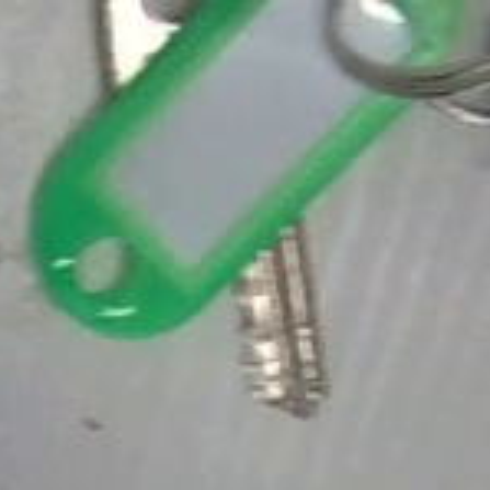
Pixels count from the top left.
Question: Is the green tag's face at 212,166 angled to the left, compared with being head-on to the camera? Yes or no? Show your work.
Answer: Normal (right, down, forward): x=0.40, y=0.24, z=-0.89
Result: No.

